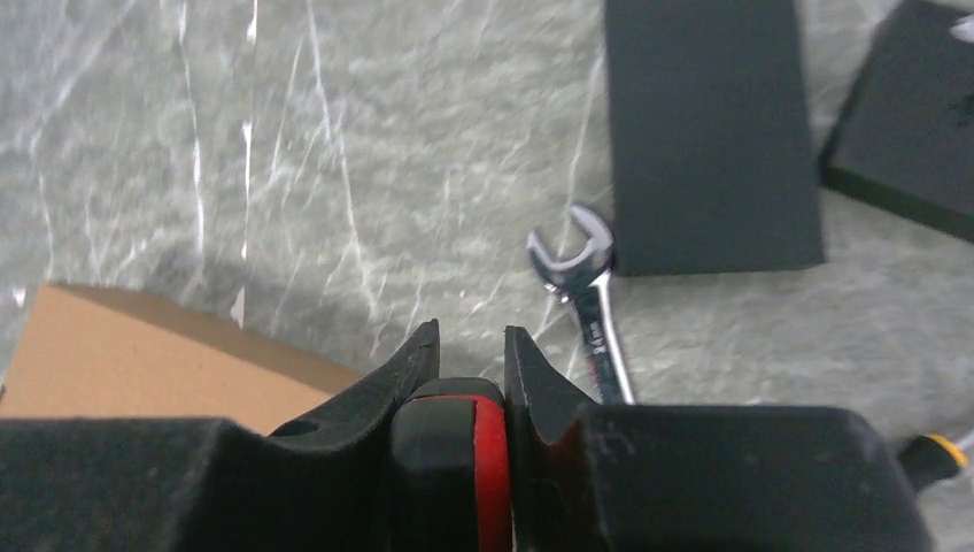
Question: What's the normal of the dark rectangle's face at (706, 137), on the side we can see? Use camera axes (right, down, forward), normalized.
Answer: (-0.20, -0.13, -0.97)

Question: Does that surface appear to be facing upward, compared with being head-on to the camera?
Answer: yes

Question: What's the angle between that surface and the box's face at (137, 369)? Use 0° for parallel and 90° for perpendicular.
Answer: 1 degree

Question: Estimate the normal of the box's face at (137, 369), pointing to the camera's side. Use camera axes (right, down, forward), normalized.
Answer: (-0.21, -0.11, -0.97)

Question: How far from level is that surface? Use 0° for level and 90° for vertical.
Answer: 1 degree

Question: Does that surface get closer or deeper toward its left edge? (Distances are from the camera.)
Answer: deeper

